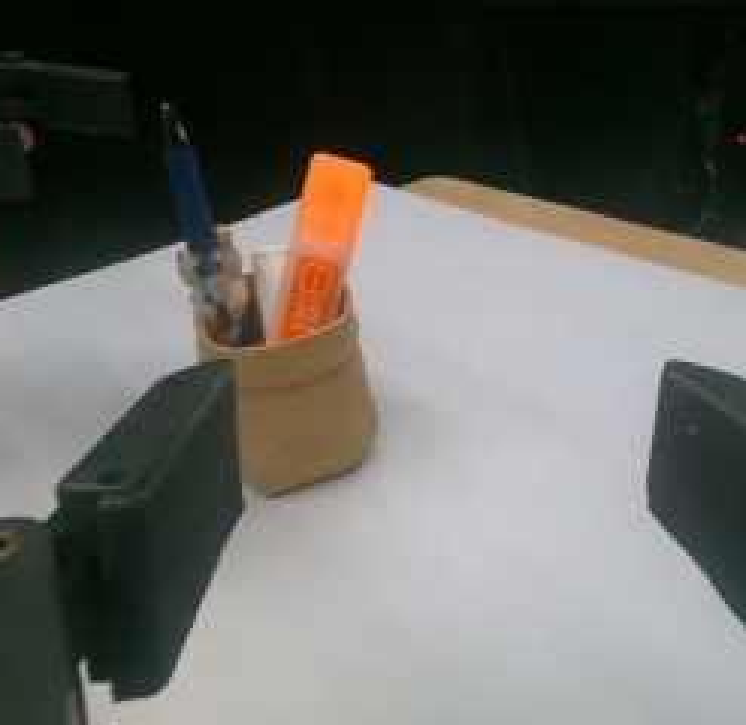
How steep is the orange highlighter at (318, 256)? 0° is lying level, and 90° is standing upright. 50°
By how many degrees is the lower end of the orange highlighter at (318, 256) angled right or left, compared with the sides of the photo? 16° left
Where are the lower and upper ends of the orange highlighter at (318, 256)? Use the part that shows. (291, 349) and (346, 159)
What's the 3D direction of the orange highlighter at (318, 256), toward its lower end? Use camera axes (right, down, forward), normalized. [-0.27, 0.96, -0.03]
